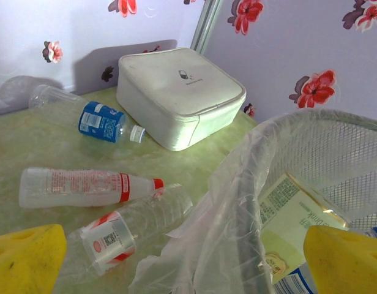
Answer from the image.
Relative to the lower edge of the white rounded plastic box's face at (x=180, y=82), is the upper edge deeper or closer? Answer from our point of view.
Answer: deeper
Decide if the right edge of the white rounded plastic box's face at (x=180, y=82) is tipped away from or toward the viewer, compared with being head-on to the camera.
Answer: away from the viewer
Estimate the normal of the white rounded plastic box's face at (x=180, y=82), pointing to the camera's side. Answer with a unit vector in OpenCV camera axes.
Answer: [0.31, -0.66, -0.68]
